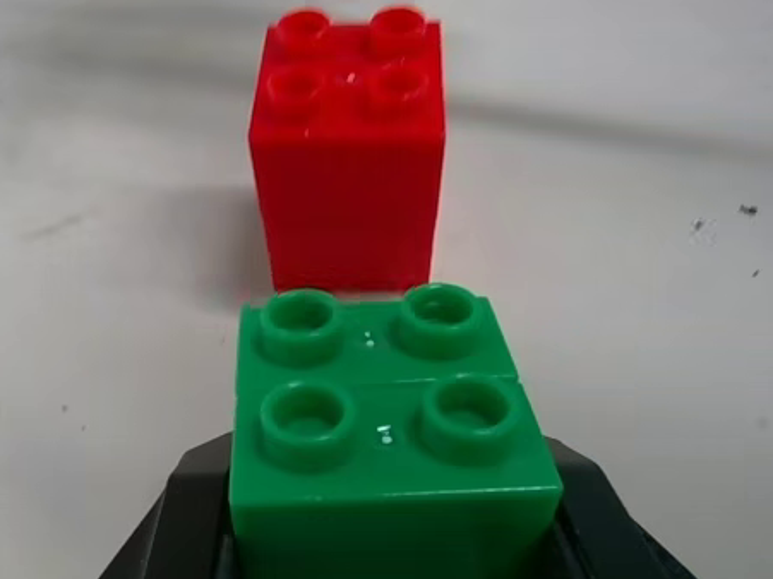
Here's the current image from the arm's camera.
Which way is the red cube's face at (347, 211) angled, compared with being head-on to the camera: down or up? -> down
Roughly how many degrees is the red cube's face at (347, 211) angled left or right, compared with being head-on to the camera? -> 0°
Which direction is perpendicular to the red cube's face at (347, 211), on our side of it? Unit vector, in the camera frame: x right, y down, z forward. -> x=0.03, y=0.72, z=-0.69
